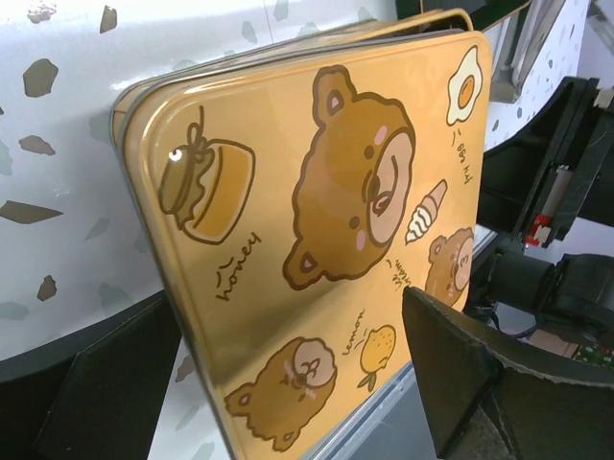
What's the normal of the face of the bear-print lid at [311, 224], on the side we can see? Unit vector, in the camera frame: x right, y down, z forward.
(0.64, 0.30, -0.70)
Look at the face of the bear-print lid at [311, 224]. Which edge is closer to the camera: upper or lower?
the upper edge
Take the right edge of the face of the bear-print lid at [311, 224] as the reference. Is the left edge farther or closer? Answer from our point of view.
closer
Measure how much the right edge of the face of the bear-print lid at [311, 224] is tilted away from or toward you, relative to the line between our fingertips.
away from me by 40°
